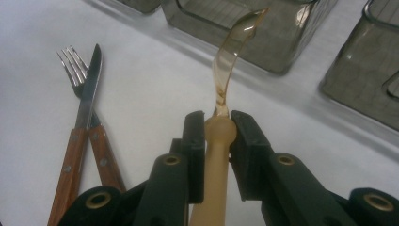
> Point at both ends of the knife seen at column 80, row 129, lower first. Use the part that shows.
column 57, row 225 and column 100, row 46
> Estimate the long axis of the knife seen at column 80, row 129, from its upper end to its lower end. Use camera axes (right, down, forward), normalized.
(0.06, 0.87, -0.49)
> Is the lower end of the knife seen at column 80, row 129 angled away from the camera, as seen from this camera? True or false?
False
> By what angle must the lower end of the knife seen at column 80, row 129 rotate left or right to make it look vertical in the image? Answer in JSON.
{"turn": "right", "degrees": 13}
